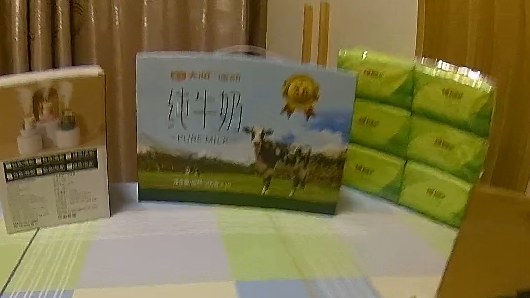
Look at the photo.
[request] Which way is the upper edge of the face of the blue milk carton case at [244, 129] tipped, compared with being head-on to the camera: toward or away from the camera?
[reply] toward
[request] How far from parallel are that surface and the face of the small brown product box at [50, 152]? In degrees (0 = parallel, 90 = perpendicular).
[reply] 23 degrees
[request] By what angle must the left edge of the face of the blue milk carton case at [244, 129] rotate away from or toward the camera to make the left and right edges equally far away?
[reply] turn it away from the camera by 3 degrees
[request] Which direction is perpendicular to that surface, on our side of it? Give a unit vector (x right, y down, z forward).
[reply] [0.11, 0.21, -0.97]
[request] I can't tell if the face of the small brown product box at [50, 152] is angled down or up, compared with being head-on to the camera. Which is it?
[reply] down
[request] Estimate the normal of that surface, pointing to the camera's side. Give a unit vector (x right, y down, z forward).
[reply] [0.49, 0.24, -0.84]
